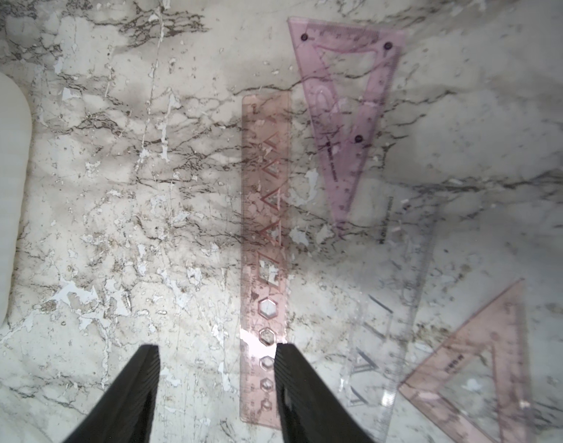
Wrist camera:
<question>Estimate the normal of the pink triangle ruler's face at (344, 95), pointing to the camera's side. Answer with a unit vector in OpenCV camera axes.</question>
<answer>[0.01, 0.05, -1.00]</answer>
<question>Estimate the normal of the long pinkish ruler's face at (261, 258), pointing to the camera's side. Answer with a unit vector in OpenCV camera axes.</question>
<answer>[0.03, 0.05, -1.00]</answer>
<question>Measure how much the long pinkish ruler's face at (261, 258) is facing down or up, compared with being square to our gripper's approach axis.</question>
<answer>Up by 24°</answer>
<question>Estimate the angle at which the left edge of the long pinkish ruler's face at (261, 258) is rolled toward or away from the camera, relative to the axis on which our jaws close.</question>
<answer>Away by 14°</answer>
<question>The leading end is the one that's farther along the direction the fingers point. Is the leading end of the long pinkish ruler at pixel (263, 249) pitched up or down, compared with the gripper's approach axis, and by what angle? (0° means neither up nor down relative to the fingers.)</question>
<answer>Up by 67°</answer>
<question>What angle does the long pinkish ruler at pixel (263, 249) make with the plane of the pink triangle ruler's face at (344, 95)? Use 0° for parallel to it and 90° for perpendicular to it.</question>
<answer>0°</answer>
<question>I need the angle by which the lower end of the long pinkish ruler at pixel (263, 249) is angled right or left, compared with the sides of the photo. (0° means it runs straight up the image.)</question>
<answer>Left by 2°</answer>
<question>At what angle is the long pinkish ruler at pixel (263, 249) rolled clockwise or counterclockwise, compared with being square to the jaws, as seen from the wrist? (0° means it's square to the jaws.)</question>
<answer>Clockwise by 1°</answer>
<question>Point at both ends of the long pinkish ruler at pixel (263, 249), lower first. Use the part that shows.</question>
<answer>(256, 424) and (269, 93)</answer>
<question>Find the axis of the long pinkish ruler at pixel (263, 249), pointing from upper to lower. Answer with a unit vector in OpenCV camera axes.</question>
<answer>[-0.04, 1.00, 0.05]</answer>
